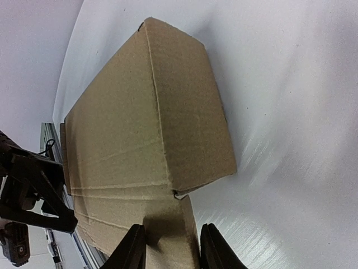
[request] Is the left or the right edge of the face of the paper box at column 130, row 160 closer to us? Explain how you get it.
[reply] Normal (right, down, forward): [-0.68, 0.01, -0.73]
Result: right
